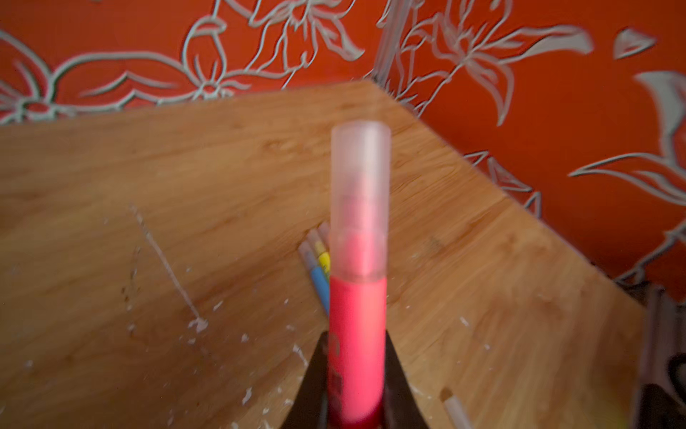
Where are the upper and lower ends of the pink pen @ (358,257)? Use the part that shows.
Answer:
(361,121) and (355,428)
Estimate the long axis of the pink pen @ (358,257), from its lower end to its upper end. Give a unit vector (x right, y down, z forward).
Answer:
[0.02, -1.00, -0.07]
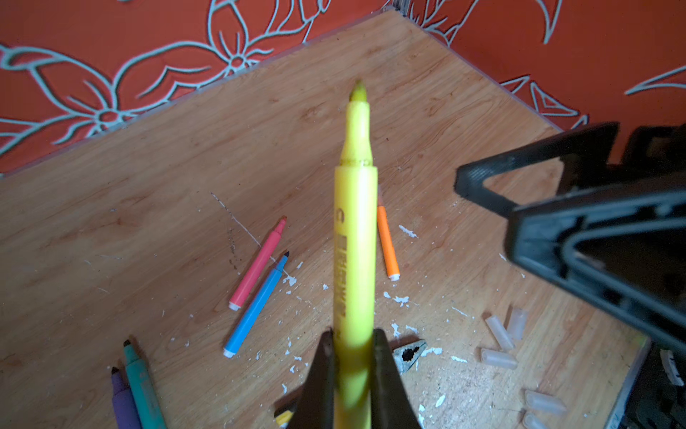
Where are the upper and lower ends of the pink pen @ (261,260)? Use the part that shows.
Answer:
(286,217) and (232,309)
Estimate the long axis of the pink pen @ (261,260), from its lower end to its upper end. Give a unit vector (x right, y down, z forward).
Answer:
[0.41, -0.82, 0.41]
